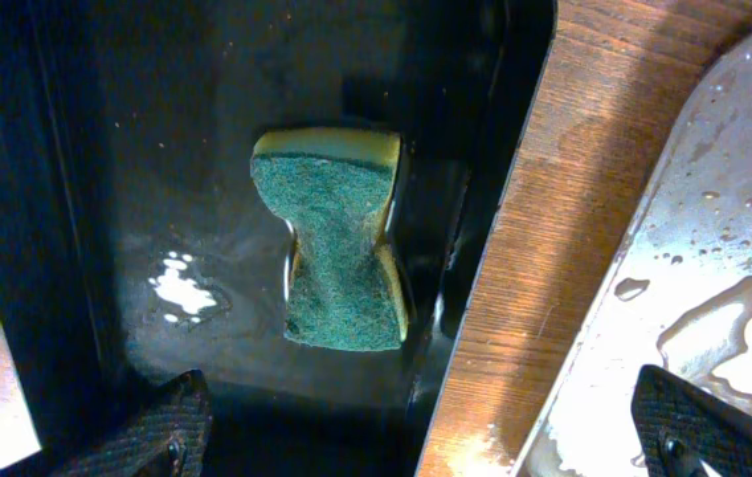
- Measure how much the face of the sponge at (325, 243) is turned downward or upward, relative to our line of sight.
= Downward by 30°
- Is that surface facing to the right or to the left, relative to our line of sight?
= To the left
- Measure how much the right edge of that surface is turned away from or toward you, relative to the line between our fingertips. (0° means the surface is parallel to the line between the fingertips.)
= Toward me by 3°
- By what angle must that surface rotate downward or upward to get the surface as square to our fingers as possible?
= Turn it upward by 2°
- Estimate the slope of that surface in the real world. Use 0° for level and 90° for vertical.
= 2°
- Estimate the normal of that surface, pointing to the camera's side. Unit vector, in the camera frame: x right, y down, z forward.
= [-0.15, 0.47, -0.87]
